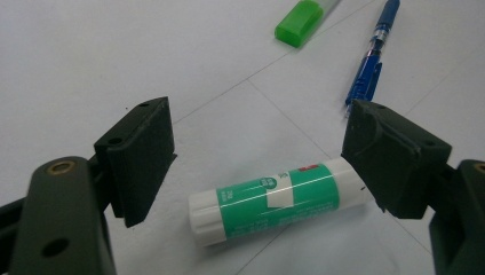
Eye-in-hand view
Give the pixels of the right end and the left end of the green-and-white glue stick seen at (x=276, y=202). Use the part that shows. (x=364, y=177) and (x=190, y=224)
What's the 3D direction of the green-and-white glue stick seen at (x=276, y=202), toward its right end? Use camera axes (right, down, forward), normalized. (0.97, -0.22, 0.13)
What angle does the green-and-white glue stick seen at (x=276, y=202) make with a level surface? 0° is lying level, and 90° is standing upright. 0 deg
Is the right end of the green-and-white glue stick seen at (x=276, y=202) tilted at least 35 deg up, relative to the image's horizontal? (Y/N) N
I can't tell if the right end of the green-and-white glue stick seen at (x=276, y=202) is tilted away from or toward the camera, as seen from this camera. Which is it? away
